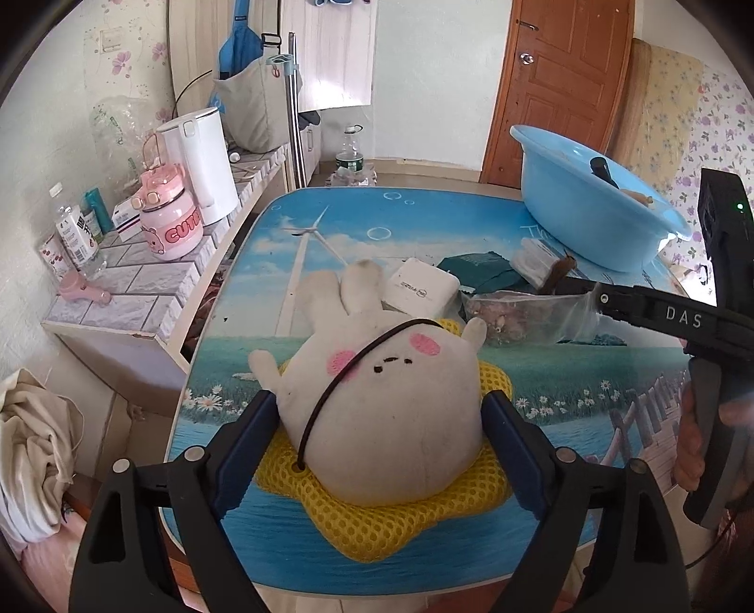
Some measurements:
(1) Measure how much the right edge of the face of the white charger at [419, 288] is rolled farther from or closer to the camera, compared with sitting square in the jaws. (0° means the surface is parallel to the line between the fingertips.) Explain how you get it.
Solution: Normal (right, down, forward): (0.03, -0.65, -0.76)
Line between the fingertips: (1.00, 0.01, 0.01)
Result: 1° farther from the camera.
